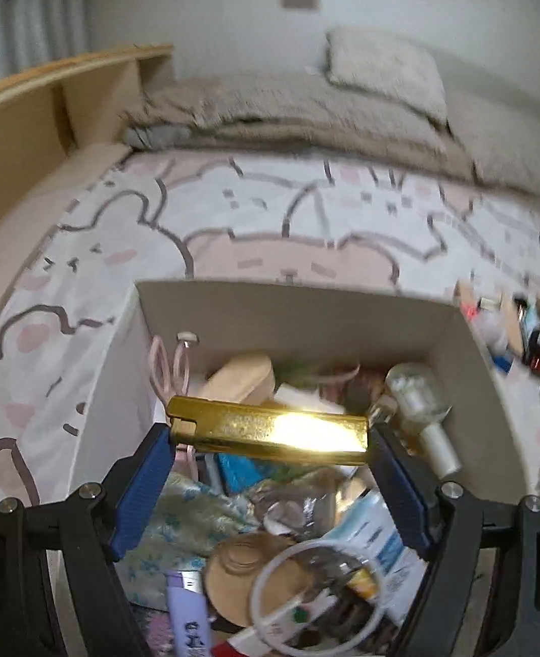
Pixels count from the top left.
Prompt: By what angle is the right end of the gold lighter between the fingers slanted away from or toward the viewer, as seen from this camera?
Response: 2 degrees away from the viewer

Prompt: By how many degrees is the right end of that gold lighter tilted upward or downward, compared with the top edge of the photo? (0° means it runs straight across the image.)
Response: 7 degrees downward

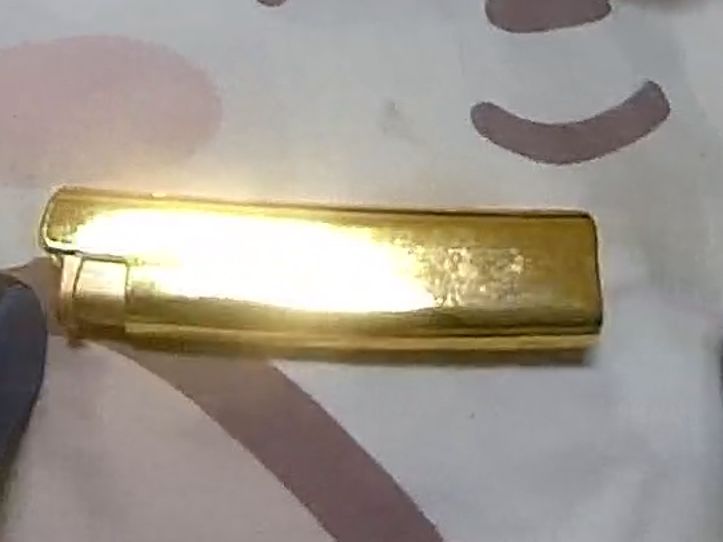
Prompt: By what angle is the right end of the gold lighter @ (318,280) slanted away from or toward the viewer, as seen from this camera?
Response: 1 degree away from the viewer

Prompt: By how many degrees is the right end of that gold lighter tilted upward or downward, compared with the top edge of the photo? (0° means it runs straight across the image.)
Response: 2 degrees downward

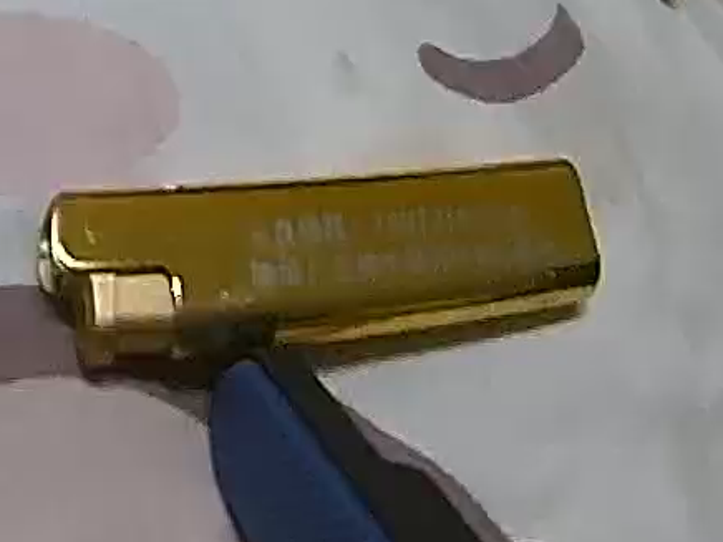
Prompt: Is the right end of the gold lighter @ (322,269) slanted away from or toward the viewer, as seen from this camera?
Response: away from the viewer

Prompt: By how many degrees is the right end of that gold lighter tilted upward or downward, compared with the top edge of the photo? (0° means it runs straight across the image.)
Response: 6 degrees upward

